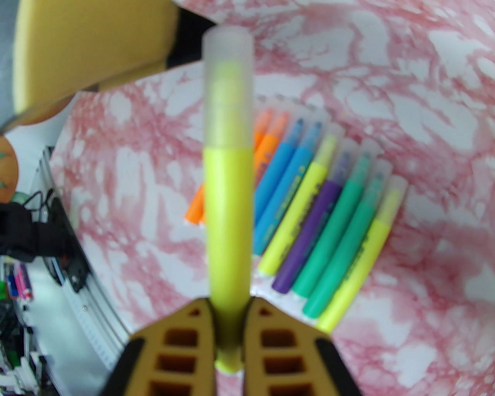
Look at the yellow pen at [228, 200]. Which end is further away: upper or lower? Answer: Lower.
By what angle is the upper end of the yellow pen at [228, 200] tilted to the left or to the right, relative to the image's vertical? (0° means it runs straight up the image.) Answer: 0°.
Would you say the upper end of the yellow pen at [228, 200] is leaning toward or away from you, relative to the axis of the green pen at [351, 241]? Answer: Toward.
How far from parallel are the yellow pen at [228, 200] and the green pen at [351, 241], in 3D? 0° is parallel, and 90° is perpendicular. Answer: 28°.
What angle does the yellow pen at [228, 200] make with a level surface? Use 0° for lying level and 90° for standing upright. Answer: 19°.
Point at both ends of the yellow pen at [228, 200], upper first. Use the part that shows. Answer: [228, 26] and [230, 372]
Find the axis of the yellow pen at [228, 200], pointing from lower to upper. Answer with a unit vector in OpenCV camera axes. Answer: [0.01, -0.97, -0.22]
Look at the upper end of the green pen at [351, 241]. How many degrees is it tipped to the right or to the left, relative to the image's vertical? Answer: 27° right.
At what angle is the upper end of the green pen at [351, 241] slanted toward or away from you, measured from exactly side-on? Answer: 0°.
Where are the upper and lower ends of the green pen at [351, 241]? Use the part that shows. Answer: [385, 160] and [307, 316]
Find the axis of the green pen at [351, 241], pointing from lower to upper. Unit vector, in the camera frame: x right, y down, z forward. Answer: [0.44, -0.89, -0.04]
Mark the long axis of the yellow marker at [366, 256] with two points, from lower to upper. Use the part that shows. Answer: [320, 330] and [401, 177]
